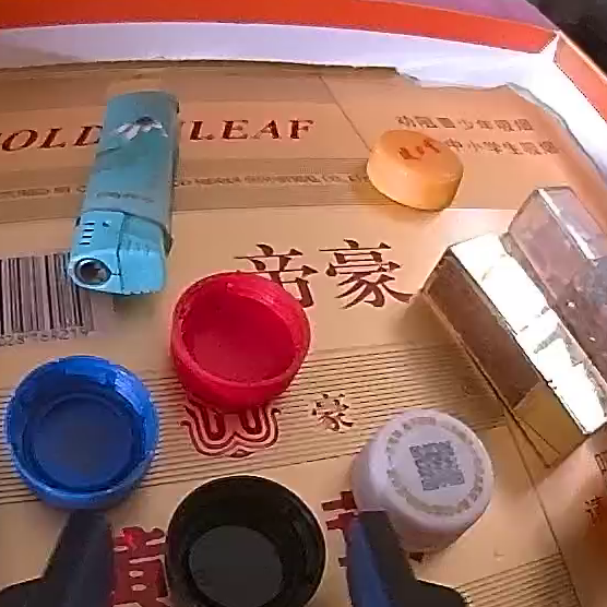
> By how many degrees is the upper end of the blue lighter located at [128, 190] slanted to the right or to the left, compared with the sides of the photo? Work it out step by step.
Ends: upper [145, 88]; lower [114, 293]
Result: 9° right
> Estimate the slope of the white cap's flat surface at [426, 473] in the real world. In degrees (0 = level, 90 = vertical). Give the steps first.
Normal (right, down, forward): [0.24, -0.58, -0.78]
Up: [0.22, -0.63, -0.74]
Result: 4°
